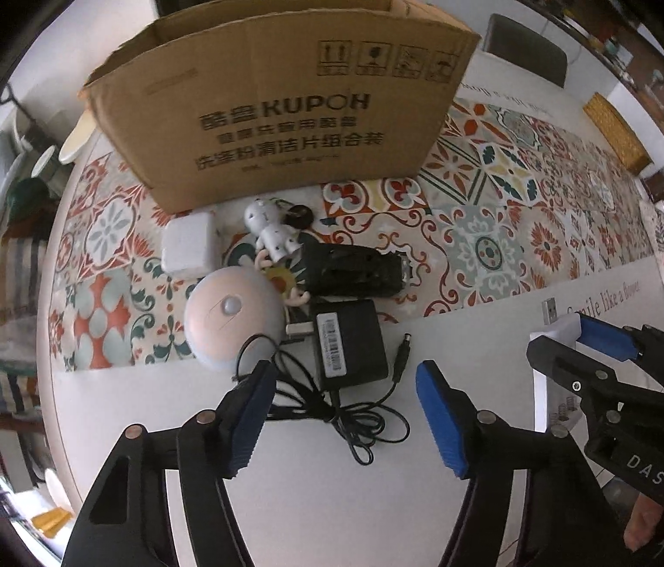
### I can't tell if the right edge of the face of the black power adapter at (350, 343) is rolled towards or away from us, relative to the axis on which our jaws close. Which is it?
Away.

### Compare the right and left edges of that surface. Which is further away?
Right.

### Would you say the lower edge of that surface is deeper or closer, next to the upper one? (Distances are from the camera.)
Closer.

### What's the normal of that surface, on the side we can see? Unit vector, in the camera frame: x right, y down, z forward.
[0.14, -0.41, -0.90]

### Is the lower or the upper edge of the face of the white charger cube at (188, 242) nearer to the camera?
Lower.

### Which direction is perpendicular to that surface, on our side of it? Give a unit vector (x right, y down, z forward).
[0.04, -0.25, -0.97]

